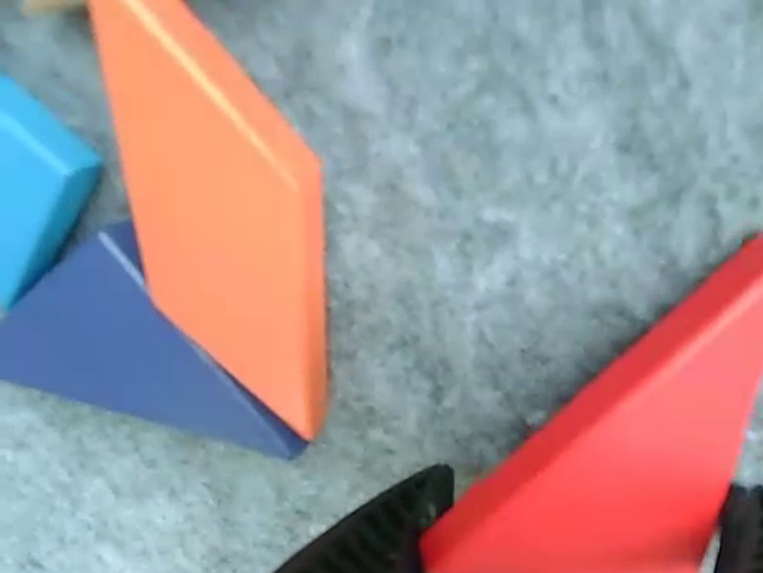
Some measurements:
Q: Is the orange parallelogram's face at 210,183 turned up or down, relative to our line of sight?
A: down
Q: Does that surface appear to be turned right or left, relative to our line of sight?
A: left
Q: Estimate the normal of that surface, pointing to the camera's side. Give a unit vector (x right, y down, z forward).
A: [-0.30, 0.45, -0.84]
